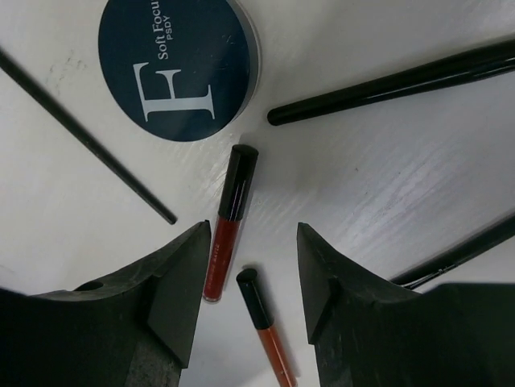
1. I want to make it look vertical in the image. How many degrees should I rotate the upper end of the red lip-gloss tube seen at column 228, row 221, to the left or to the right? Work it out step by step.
Ends: upper column 246, row 145; lower column 210, row 302
Result: Turn it to the left by 13 degrees.
